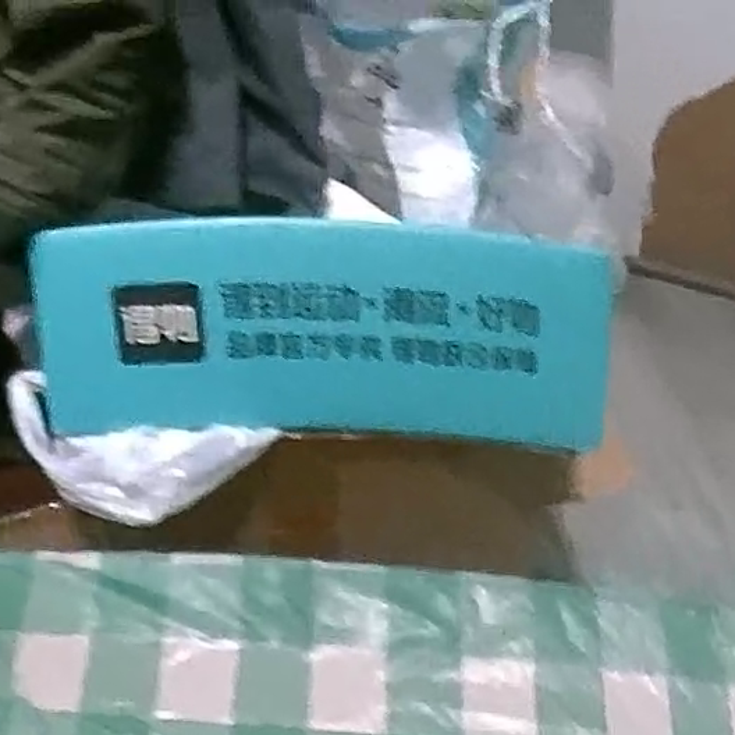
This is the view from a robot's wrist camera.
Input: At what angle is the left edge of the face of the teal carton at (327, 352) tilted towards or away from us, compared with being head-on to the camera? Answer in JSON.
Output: {"direction": "towards", "degrees": 4}
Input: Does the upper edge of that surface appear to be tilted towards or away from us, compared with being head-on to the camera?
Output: towards
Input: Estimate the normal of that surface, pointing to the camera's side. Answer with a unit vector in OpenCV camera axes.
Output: [0.11, 0.21, -0.97]
